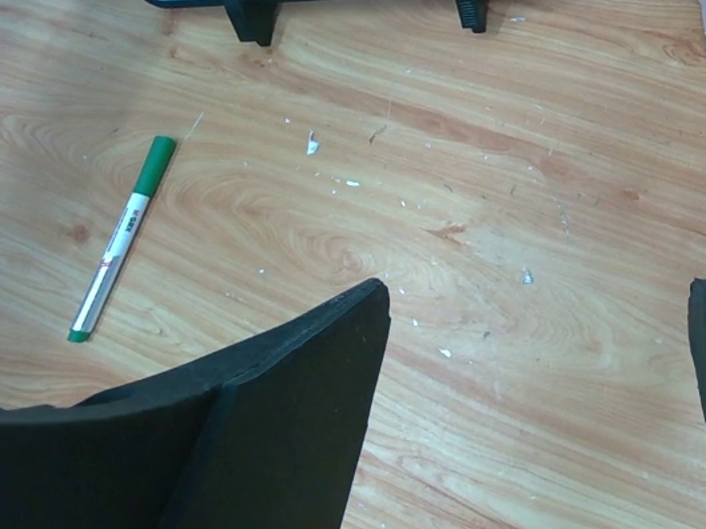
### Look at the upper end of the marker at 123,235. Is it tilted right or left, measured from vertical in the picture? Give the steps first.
Ends: upper 167,137; lower 75,342
Result: right

